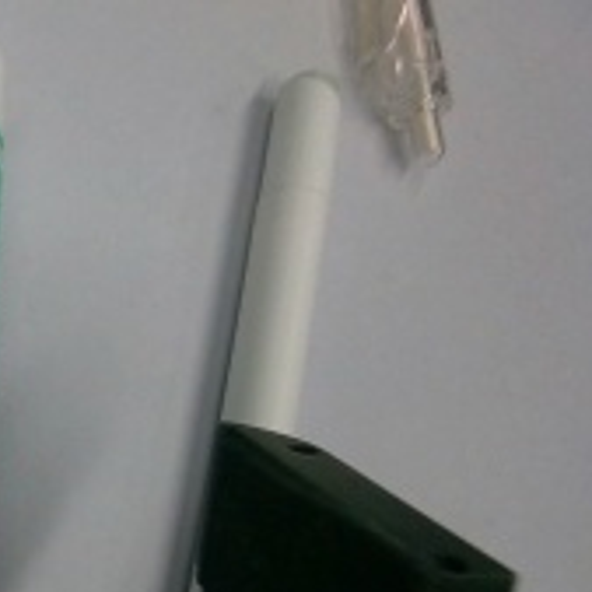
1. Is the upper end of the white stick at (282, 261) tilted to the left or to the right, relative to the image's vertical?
To the right.
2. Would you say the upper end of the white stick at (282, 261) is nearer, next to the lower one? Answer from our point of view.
Nope.
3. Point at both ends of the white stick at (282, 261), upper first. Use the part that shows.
(315, 75) and (253, 429)
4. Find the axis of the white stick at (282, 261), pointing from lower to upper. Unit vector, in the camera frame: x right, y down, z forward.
[0.10, -0.89, 0.45]
